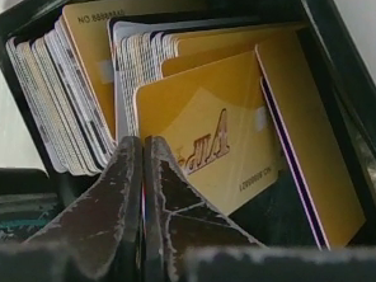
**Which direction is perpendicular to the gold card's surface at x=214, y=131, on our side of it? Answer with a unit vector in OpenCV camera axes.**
(0.72, -0.03, -0.69)

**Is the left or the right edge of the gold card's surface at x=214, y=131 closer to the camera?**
Left.

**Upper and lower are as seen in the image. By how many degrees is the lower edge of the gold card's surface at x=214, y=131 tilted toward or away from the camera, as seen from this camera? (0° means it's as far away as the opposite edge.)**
3° toward.

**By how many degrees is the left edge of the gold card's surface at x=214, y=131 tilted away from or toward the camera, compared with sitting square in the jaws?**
42° toward.

